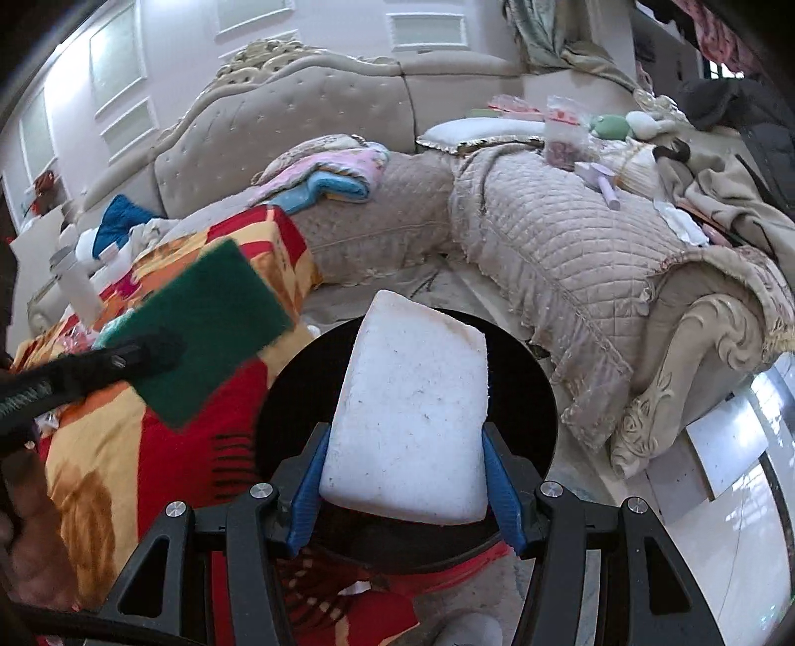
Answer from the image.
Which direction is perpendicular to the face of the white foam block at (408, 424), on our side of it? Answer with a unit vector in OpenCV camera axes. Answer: x=0.35, y=-0.61, z=-0.71
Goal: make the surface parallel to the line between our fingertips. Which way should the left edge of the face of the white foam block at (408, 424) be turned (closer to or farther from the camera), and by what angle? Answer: turn it 20° farther from the camera
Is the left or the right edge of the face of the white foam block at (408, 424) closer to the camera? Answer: the left edge
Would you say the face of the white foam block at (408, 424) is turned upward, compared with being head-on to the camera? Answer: yep
